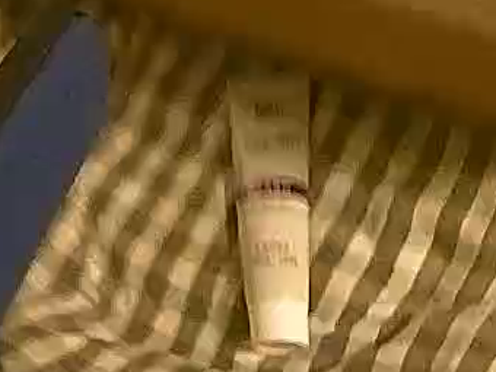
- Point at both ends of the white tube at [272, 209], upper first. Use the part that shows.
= [267, 69] and [279, 348]
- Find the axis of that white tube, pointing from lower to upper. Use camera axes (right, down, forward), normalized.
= x=0.00, y=-0.87, z=0.50
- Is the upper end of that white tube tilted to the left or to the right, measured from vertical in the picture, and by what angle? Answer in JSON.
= {"direction": "left", "degrees": 3}
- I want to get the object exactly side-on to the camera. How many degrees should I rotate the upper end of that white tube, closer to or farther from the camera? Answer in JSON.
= {"turn": "closer", "degrees": 29}
